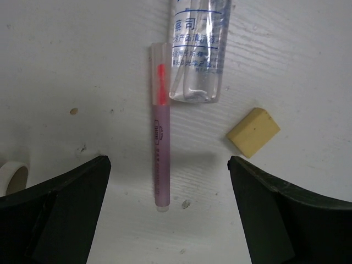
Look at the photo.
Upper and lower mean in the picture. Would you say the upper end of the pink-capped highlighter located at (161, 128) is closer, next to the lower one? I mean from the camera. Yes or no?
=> Yes.
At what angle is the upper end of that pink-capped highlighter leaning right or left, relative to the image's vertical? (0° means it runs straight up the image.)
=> Left by 1°.
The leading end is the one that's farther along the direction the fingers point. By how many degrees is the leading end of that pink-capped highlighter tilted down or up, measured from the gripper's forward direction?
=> Up by 57°.
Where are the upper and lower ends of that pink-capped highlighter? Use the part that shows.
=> (160, 43) and (163, 211)
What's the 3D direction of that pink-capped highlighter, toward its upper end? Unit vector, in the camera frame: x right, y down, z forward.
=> [0.00, -0.96, -0.29]
